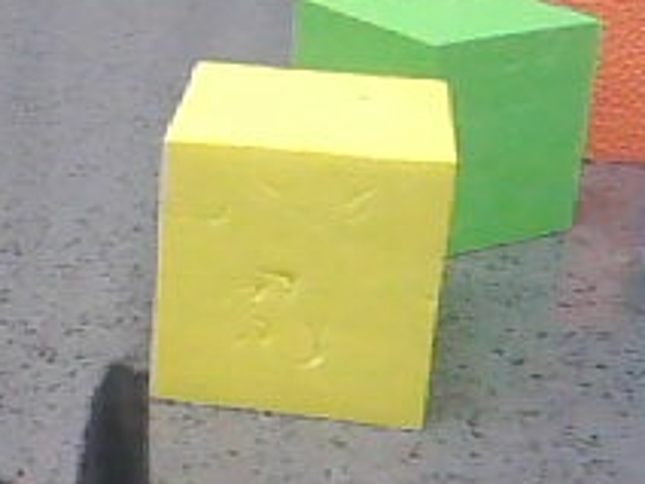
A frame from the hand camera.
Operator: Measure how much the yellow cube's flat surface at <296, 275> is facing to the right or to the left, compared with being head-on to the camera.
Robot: 4° to the left
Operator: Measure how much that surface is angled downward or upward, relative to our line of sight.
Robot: 22° downward
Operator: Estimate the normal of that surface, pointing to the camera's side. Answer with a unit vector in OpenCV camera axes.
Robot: x=-0.05, y=0.36, z=-0.93
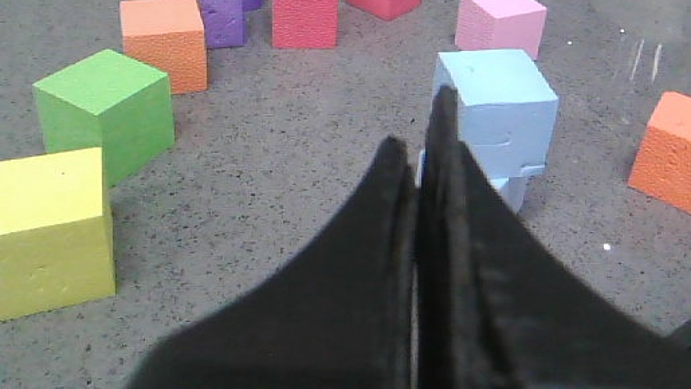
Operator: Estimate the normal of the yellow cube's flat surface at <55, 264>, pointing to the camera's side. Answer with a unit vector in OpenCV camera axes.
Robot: x=0.31, y=0.65, z=-0.69
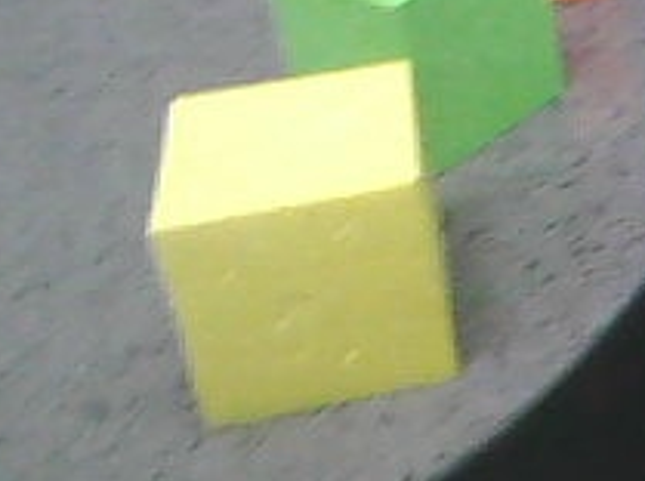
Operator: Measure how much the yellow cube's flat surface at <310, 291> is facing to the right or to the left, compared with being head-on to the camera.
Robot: 0°
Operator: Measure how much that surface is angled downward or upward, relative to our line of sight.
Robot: 38° downward
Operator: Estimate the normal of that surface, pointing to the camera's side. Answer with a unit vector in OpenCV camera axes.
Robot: x=0.00, y=0.59, z=-0.81
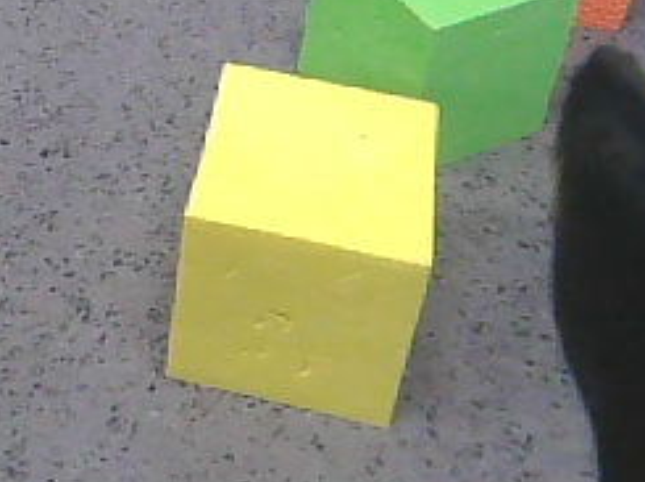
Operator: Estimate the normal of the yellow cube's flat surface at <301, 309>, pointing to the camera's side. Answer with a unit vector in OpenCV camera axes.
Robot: x=-0.11, y=0.71, z=-0.69
